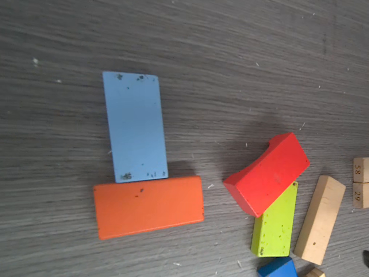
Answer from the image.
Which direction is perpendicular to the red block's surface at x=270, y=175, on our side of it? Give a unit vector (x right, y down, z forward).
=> x=0.17, y=-0.08, z=-0.98
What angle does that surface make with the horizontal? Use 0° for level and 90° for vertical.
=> 1°.
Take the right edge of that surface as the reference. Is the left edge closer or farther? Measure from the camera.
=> Closer.
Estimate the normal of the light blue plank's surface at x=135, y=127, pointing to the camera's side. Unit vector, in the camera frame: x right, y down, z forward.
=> x=0.15, y=-0.08, z=-0.98
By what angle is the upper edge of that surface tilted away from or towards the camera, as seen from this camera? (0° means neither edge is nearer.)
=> Away by 6°.
